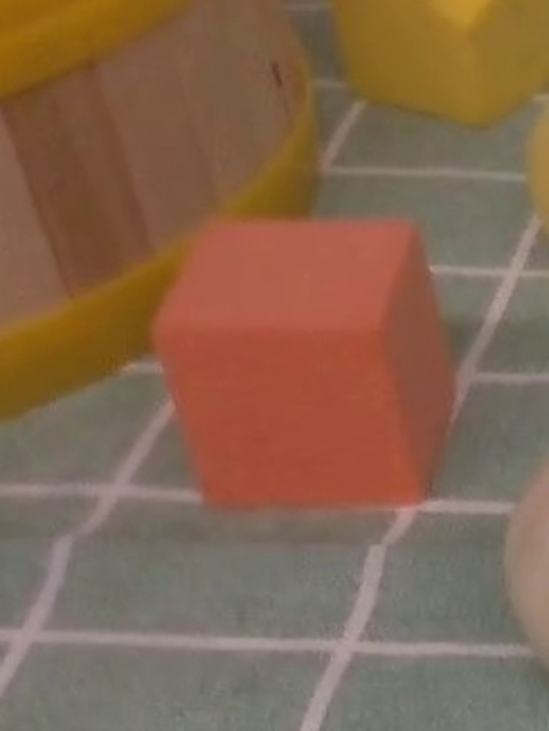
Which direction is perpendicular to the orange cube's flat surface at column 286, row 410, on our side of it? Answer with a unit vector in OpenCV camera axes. [-0.22, 0.53, -0.82]
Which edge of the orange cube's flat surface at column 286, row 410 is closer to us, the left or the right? Right
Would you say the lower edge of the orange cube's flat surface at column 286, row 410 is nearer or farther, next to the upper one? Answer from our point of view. Farther
